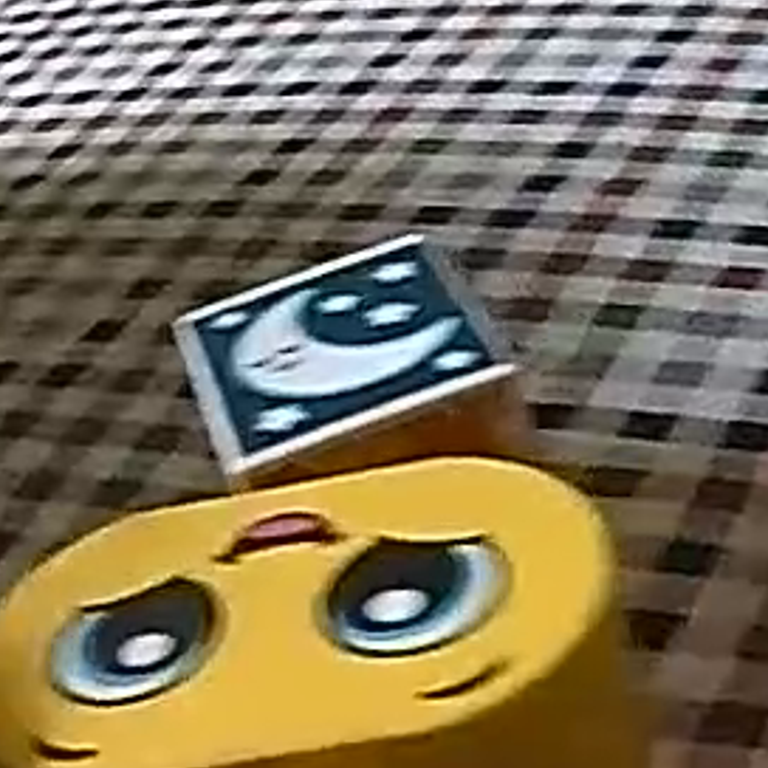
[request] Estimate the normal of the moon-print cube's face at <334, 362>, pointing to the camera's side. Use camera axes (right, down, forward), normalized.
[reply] [-0.23, -0.82, -0.52]
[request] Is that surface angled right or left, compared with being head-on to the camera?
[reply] Left.
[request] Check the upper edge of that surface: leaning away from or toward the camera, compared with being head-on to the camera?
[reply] Away from the camera.
